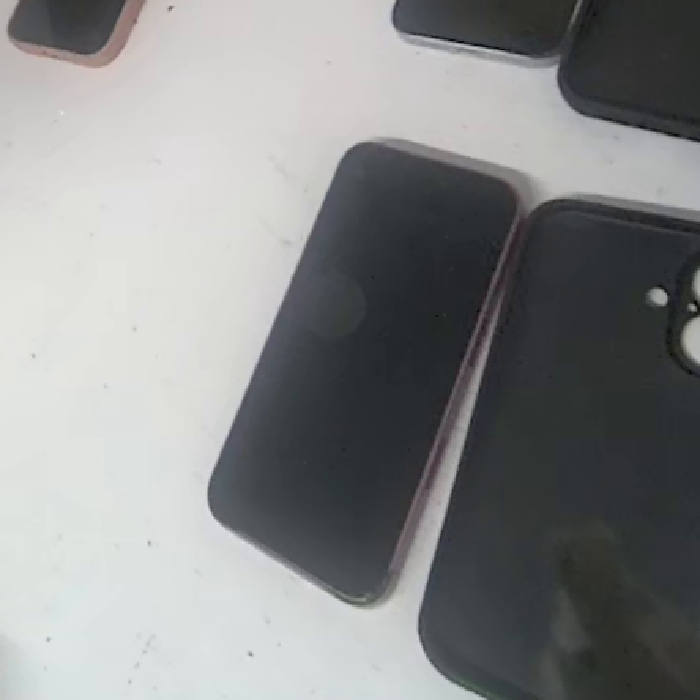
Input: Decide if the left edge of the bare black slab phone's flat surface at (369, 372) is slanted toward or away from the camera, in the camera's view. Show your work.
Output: Normal (right, down, forward): x=-0.33, y=-0.28, z=-0.90
Result: Away
